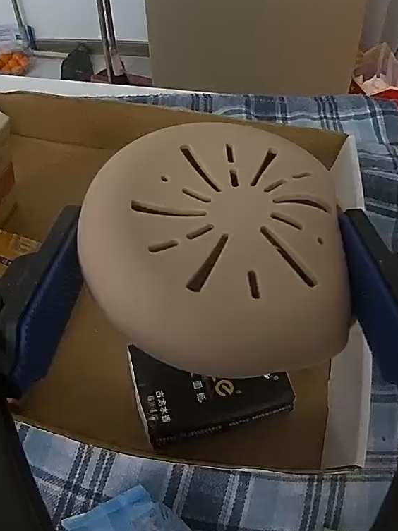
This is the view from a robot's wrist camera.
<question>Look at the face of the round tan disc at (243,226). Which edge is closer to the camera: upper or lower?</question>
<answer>lower</answer>
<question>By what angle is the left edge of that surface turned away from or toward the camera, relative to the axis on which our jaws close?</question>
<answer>5° toward</answer>
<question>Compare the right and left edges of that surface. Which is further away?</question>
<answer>right</answer>
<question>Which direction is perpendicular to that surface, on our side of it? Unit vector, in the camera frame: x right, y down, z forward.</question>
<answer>x=0.08, y=-0.53, z=-0.85</answer>
